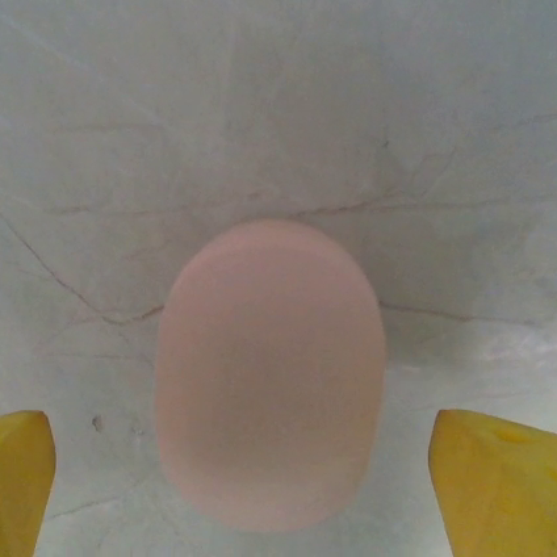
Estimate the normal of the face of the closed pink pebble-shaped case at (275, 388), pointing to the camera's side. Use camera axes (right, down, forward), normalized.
(0.02, 0.31, -0.95)

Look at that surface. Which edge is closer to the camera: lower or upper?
The upper edge.

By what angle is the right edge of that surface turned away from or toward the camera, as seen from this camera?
0°.

